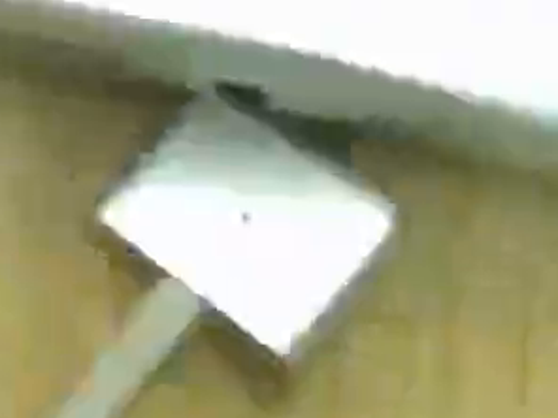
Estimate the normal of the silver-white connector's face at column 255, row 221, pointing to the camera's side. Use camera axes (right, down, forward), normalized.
(0.08, -0.18, -0.98)
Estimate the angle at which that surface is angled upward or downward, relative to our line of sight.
10° upward
